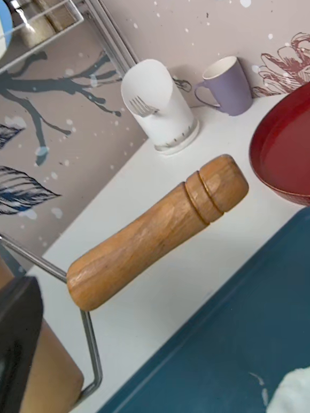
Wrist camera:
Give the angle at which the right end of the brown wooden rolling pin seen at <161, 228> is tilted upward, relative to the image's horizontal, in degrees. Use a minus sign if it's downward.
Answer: 36
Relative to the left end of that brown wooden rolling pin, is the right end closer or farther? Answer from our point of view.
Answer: closer
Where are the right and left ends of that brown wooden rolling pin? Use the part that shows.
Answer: <240, 171> and <70, 294>
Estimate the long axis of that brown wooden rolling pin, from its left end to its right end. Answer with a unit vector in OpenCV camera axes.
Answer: [0.80, -0.51, -0.31]
